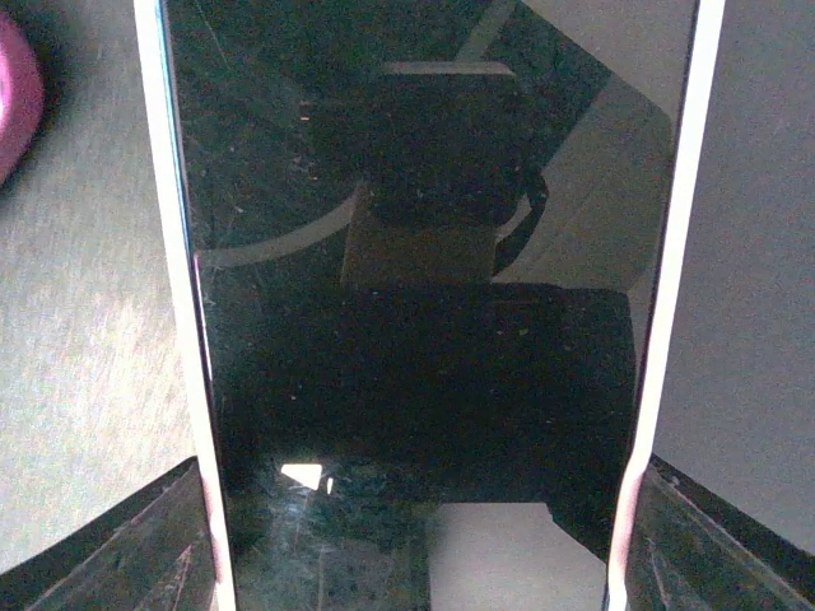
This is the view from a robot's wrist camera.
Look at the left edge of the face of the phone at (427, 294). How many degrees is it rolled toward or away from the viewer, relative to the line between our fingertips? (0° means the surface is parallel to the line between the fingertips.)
1° toward.
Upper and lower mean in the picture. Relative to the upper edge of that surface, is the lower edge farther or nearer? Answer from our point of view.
Farther.
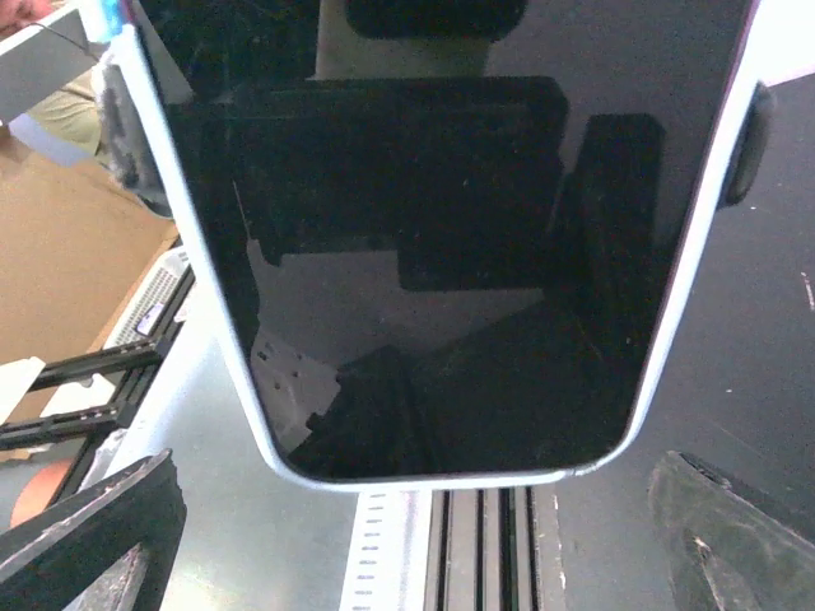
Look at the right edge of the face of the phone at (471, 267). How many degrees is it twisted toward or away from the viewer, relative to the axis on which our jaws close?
2° away.
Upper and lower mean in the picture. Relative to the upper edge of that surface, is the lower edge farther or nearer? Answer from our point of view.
Farther.
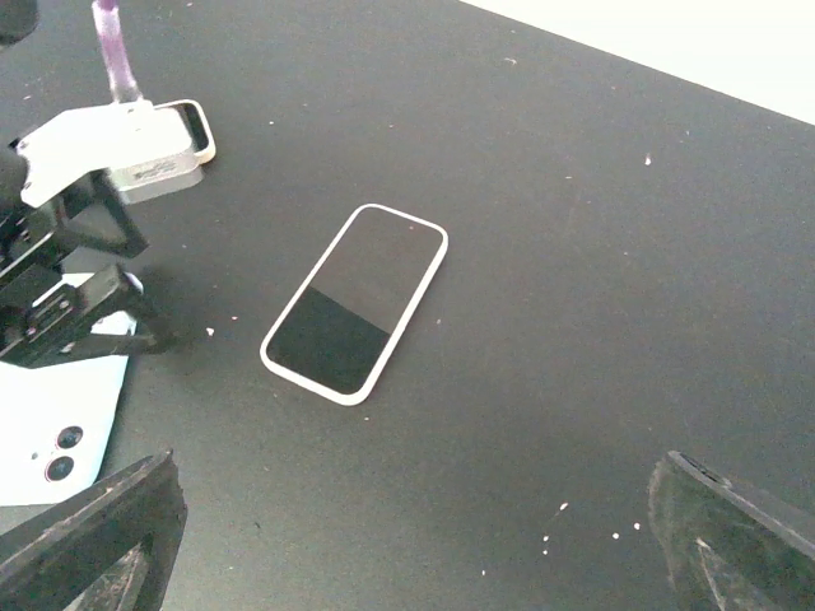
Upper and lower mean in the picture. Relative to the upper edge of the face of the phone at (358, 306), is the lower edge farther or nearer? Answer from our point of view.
Nearer.
